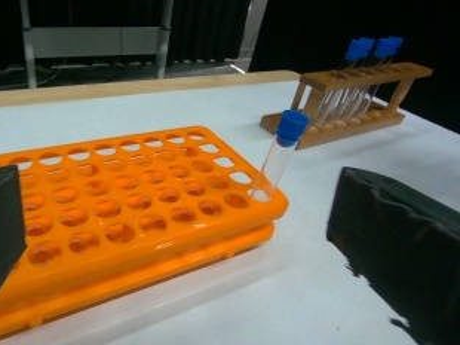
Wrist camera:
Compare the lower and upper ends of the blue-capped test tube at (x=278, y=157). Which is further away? Lower
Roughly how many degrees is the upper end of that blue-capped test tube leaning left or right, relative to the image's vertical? Right by 24°
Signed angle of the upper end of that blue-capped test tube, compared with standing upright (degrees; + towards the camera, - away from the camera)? 2
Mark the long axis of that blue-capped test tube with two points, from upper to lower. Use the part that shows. (x=298, y=110) and (x=258, y=201)
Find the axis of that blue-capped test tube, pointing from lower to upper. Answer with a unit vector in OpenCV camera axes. (0.26, -0.77, -0.58)
